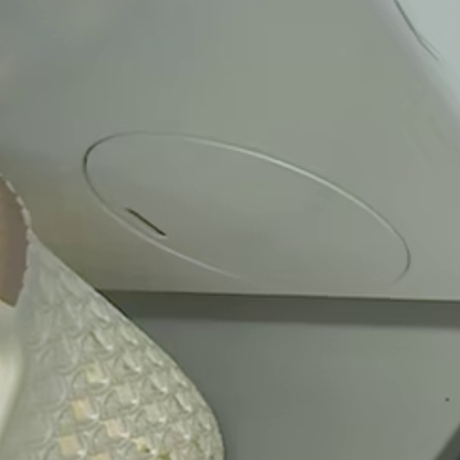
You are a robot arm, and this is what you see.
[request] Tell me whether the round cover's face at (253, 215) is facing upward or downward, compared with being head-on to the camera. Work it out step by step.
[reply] Normal (right, down, forward): x=-0.33, y=0.86, z=-0.39
Result: down
